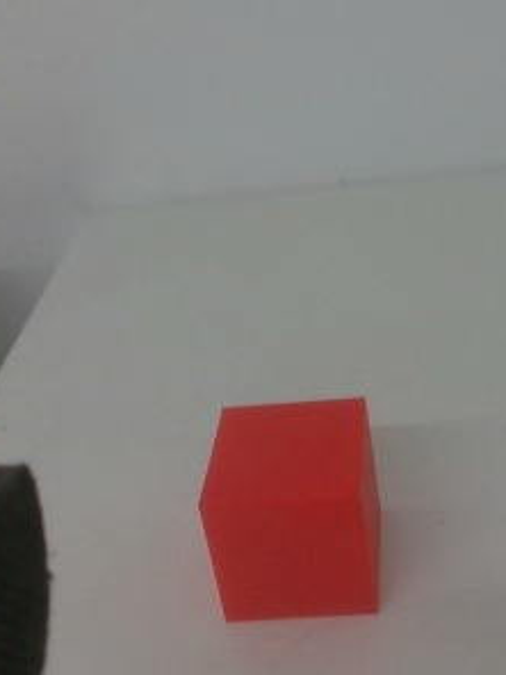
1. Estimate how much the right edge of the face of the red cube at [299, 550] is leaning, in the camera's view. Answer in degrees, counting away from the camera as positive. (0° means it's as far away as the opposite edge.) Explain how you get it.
Normal (right, down, forward): x=-0.08, y=0.52, z=-0.85
Result: -3
